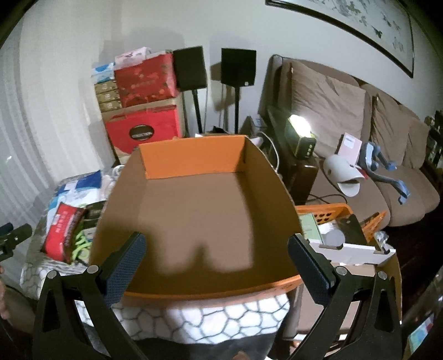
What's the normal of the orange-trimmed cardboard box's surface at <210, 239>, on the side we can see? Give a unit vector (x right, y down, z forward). (0.00, -0.76, -0.65)
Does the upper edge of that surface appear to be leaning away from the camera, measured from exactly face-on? Yes.
